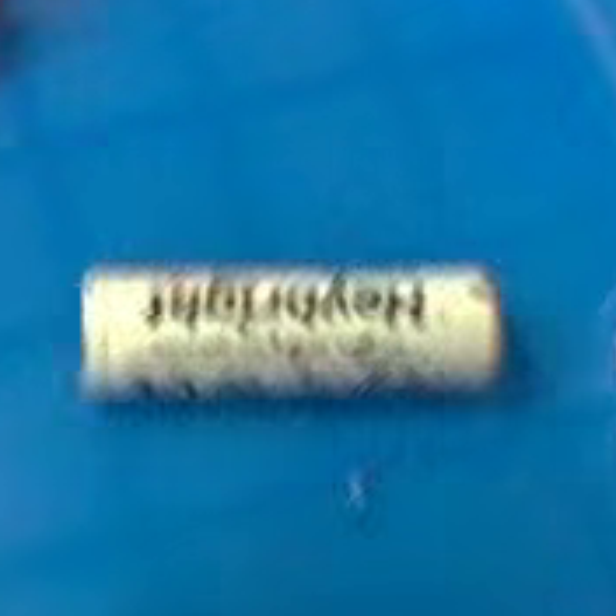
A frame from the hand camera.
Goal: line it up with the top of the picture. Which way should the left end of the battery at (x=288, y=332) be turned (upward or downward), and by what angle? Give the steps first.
Ends: left (x=81, y=337); right (x=502, y=326)
Result: Turn it up by 2°
